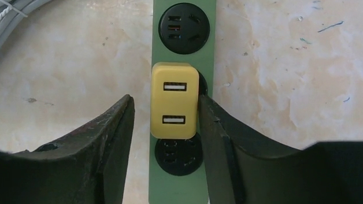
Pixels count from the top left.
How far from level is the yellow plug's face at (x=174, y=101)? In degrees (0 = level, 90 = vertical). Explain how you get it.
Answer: Normal (right, down, forward): x=0.07, y=0.20, z=-0.98
Up: x=0.08, y=0.17, z=-0.98
Result: 2 degrees
